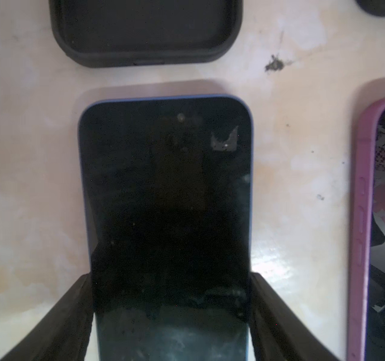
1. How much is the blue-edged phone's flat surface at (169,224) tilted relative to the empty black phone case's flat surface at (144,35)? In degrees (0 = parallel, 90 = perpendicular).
1 deg
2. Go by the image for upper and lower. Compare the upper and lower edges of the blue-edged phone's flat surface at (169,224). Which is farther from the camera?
lower
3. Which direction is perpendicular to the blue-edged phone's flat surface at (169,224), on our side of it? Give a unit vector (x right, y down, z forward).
(0.10, 0.18, -0.98)
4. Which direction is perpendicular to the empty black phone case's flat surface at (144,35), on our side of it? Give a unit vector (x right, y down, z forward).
(0.11, 0.18, -0.98)
